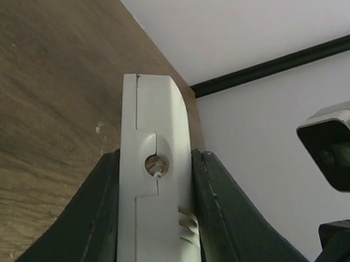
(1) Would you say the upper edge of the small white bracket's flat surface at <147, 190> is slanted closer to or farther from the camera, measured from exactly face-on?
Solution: Farther
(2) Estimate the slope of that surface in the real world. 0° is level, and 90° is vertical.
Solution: 67 degrees
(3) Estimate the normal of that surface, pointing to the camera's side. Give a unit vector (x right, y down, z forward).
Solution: x=0.03, y=-0.32, z=-0.95
